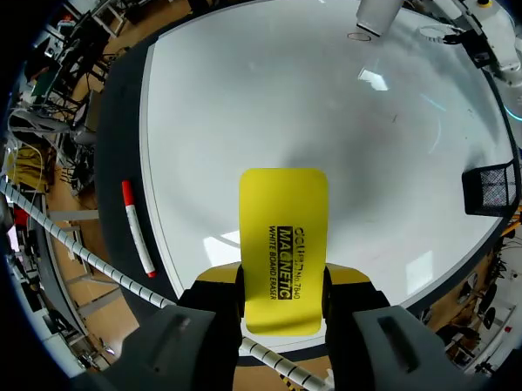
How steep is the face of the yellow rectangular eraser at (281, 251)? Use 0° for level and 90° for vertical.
2 degrees

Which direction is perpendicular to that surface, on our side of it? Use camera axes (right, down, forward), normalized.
[-0.11, -0.03, -0.99]

